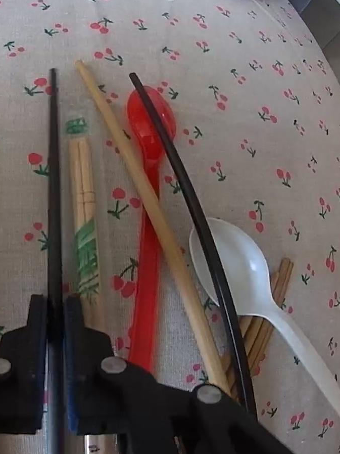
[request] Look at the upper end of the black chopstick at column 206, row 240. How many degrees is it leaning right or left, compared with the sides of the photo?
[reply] 19° left
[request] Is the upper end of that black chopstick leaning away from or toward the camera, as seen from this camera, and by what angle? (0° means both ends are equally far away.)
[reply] 4° away from the camera
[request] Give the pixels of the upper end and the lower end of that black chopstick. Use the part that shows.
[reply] column 130, row 73 and column 250, row 417
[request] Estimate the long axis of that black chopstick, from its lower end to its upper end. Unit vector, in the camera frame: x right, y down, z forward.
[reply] (-0.35, -0.93, 0.13)
